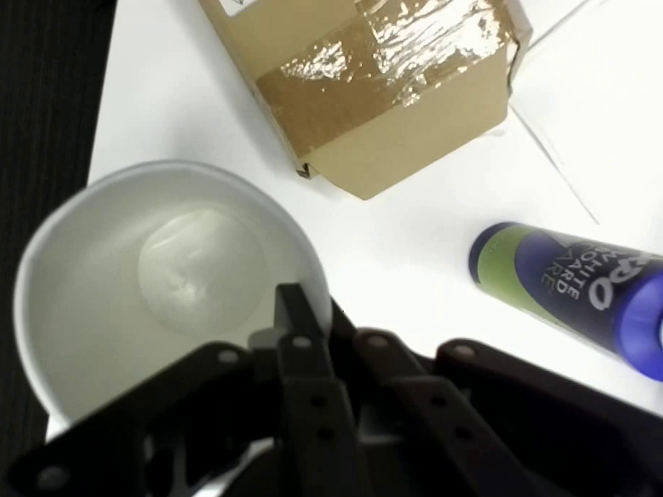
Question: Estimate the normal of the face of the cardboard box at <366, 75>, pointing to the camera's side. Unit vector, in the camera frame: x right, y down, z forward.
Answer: (0.12, 0.27, -0.95)

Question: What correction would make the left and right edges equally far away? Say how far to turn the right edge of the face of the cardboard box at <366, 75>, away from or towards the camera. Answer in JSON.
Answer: {"turn": "towards", "degrees": 10}

